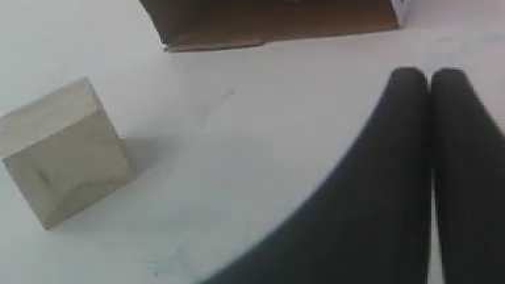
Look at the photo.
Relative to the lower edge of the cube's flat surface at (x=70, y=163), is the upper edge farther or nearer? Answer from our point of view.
Nearer.

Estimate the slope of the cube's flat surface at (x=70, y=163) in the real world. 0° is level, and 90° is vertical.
80°.

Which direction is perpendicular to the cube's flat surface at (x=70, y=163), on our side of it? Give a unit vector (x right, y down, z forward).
x=0.42, y=0.28, z=-0.87

